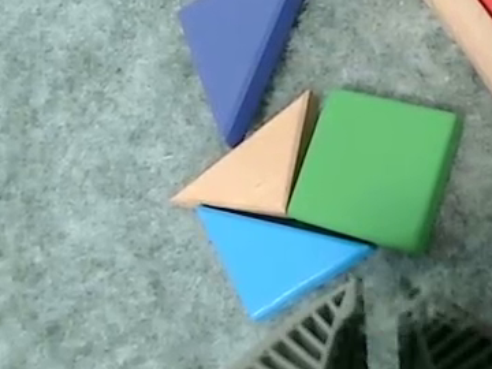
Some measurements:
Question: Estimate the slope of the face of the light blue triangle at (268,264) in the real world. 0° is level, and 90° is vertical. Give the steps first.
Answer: Normal (right, down, forward): [-0.49, -0.30, -0.82]
Up: [-0.50, -0.25, -0.83]
Result: 3°

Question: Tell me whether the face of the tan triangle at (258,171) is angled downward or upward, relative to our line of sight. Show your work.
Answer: Normal (right, down, forward): [-0.54, -0.36, -0.76]
Result: Upward

